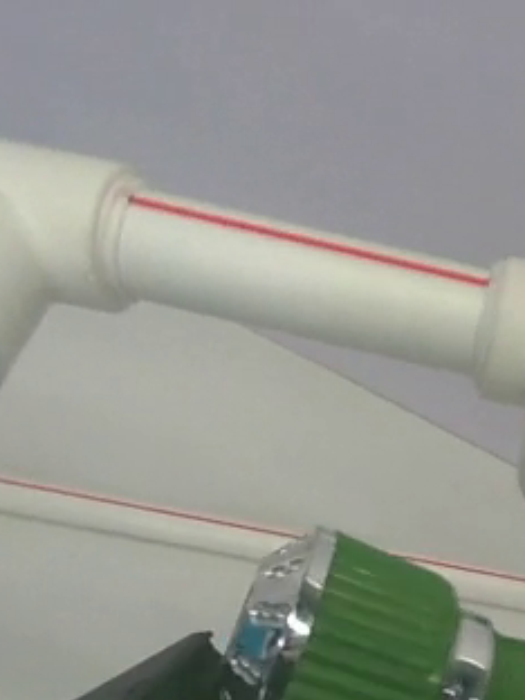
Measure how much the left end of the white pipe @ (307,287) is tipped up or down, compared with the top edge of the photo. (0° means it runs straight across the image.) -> 14° up
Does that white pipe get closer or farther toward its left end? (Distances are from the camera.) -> farther
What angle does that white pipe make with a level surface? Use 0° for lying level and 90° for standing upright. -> 1°
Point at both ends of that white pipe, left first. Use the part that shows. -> (119,240) and (479,330)
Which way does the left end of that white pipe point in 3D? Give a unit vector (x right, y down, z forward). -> [-0.96, -0.21, 0.20]
